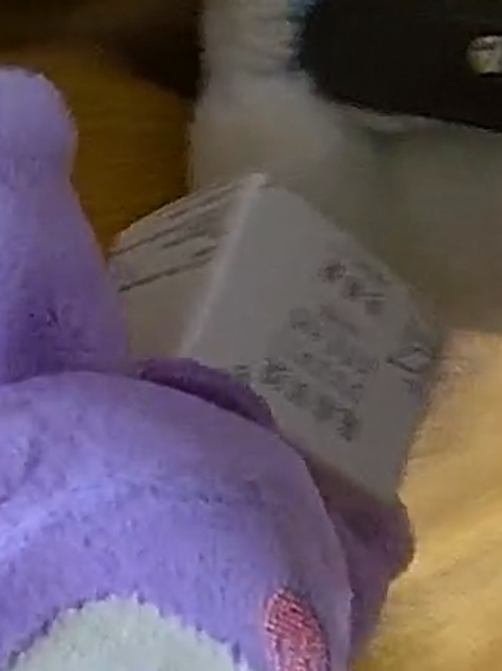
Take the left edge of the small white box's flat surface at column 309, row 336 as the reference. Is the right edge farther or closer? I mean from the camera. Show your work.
Normal (right, down, forward): [0.57, -0.12, -0.81]
Result: Farther
